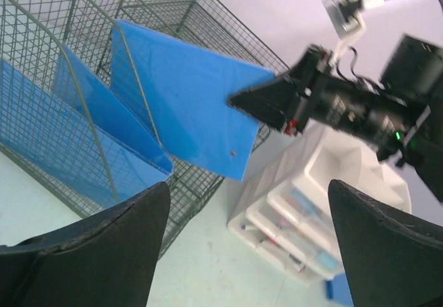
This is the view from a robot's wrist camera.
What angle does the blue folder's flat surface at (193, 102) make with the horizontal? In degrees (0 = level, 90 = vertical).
80 degrees
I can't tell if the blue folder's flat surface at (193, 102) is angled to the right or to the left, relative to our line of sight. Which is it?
left
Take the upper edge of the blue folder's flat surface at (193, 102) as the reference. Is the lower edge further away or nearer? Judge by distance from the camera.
further away
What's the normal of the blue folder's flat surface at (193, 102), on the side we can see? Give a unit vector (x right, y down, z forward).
x=-0.35, y=0.40, z=-0.85
